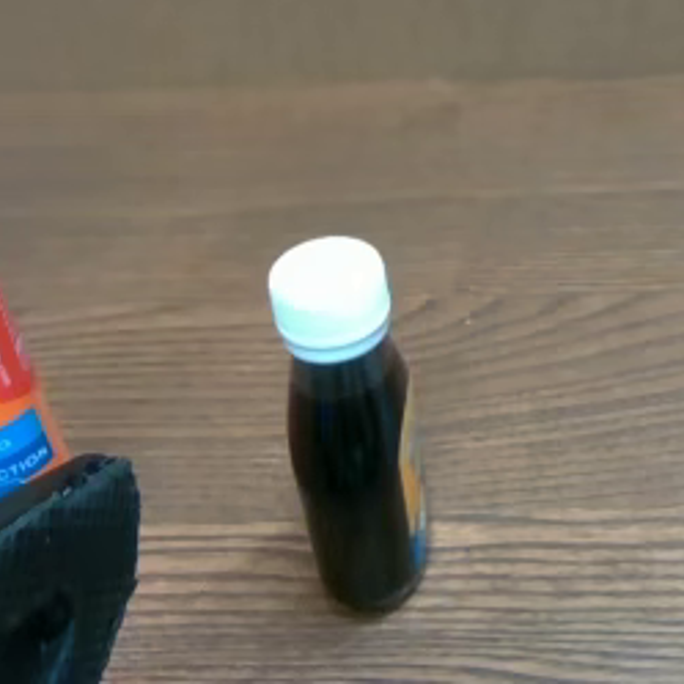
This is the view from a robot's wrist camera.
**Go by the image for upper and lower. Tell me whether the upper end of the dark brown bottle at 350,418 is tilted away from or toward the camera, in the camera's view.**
Toward

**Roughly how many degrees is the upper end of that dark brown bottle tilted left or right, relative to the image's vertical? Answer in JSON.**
{"direction": "left", "degrees": 10}

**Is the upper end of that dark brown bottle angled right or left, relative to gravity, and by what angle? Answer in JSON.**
{"direction": "right", "degrees": 1}

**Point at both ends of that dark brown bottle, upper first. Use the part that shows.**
321,239 and 383,611

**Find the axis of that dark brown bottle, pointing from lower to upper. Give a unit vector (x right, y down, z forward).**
x=-0.15, y=-0.85, z=-0.51

